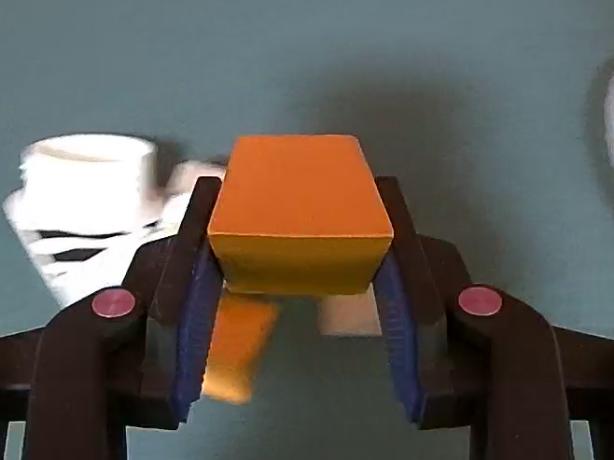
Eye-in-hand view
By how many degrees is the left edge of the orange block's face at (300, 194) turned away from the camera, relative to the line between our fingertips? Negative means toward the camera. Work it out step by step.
Normal (right, down, forward): [-0.01, -0.82, -0.57]
Line between the fingertips: [1.00, 0.00, 0.02]
Result: 2
